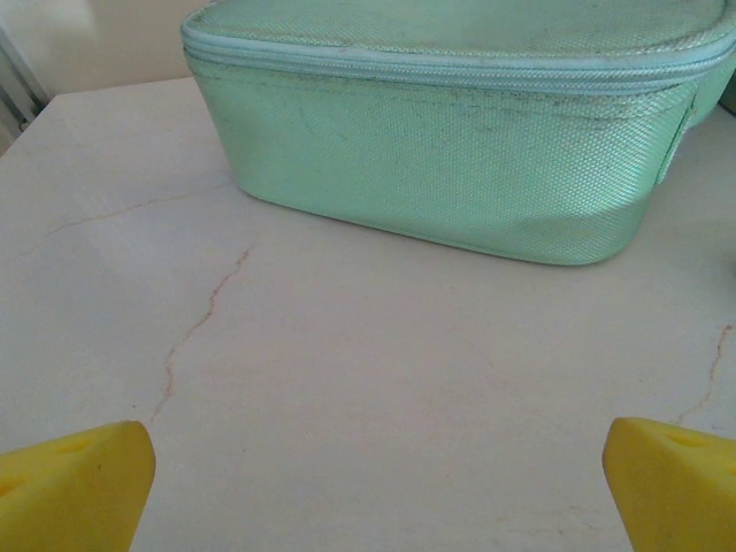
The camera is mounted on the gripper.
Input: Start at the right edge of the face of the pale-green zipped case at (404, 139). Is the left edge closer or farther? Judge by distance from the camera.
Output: farther
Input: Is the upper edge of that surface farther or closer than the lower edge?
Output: closer
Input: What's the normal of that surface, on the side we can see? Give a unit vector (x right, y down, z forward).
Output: [-0.40, 0.69, -0.61]
